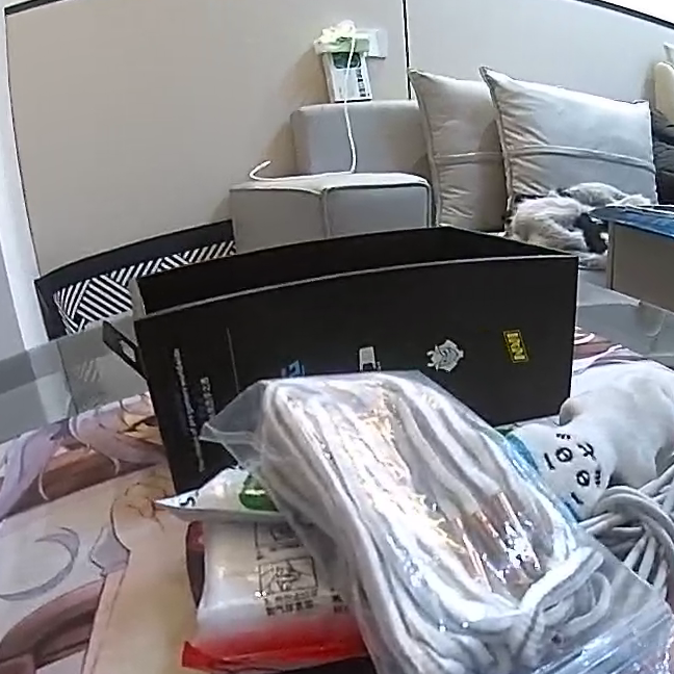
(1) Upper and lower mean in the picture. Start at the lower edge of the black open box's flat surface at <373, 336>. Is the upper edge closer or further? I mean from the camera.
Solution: Closer.
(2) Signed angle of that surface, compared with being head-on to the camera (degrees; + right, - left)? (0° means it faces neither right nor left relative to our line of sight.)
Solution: 23
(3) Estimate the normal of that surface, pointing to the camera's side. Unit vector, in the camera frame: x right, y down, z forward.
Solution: x=0.32, y=0.24, z=-0.92
